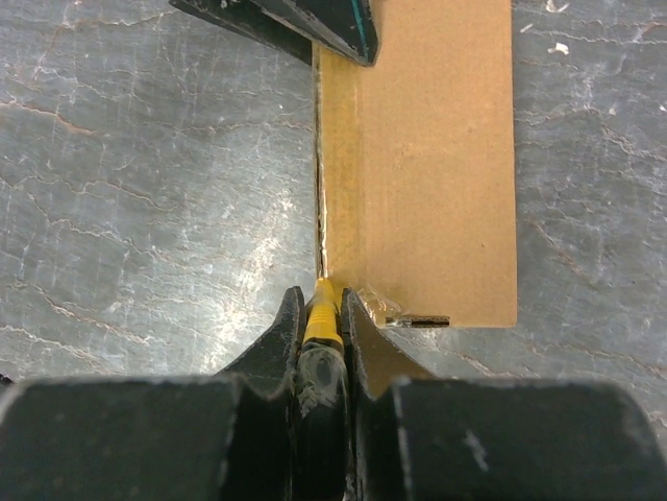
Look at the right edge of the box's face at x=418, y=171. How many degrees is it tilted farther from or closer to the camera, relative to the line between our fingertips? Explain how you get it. Normal (right, down, forward): [-0.07, 0.03, -1.00]
Line between the fingertips: [1.00, -0.01, 0.01]
Result: 5 degrees closer to the camera
